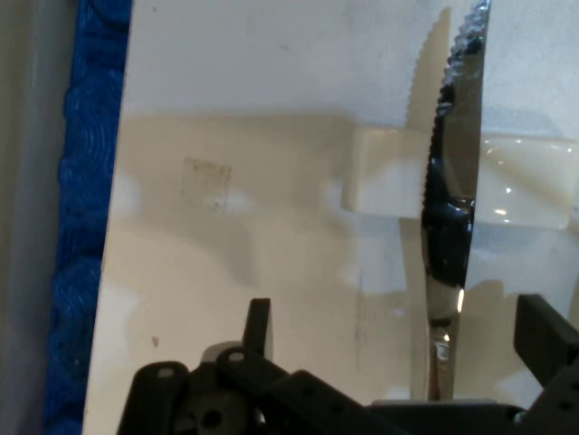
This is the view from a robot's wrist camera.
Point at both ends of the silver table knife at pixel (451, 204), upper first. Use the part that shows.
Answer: (470, 0) and (435, 400)
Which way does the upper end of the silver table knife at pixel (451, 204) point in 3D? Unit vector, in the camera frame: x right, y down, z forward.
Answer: [-0.01, -0.95, -0.32]
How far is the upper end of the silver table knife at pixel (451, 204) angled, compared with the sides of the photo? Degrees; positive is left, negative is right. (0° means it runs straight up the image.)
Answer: -5
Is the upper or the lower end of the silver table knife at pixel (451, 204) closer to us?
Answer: The upper end
